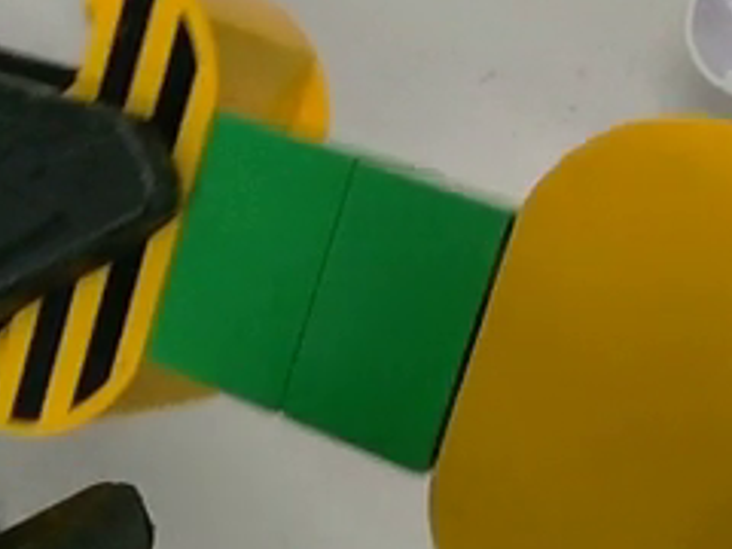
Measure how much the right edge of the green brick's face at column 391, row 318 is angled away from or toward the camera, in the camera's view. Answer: 20 degrees toward
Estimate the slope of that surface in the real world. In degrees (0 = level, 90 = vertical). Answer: 20 degrees
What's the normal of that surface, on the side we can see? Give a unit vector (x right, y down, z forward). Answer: [-0.36, 0.05, -0.93]
